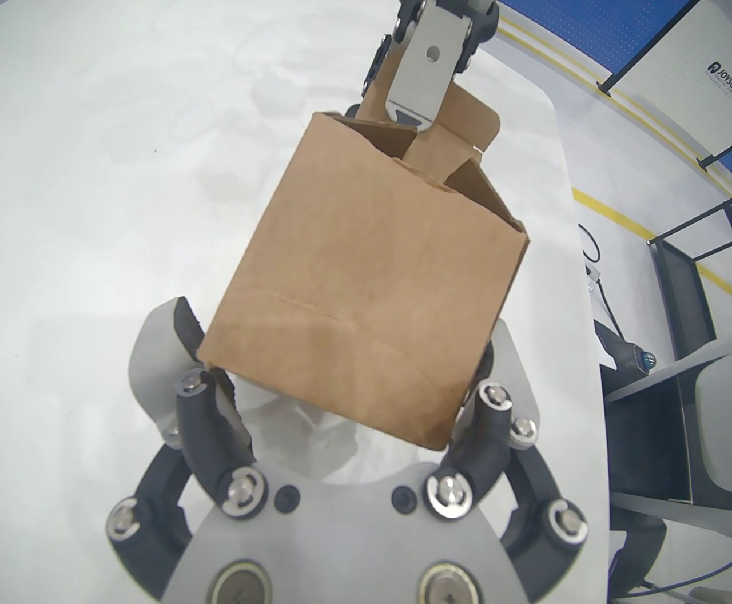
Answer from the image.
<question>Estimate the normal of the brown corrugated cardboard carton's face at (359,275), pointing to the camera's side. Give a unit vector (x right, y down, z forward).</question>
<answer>[0.14, 0.00, -0.99]</answer>
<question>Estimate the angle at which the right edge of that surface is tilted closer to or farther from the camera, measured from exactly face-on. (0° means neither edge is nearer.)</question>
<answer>Farther by 7°.</answer>
